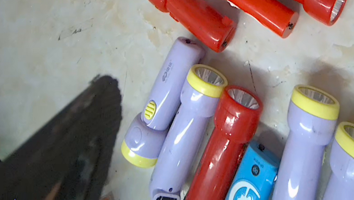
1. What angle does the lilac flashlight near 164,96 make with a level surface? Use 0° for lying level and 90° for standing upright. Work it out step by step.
Ends: upper 188,39; lower 135,165
Axis, lower to upper (right, down, forward): x=0.37, y=-0.87, z=-0.33
Up: x=-0.59, y=0.08, z=-0.81
Result: 1°
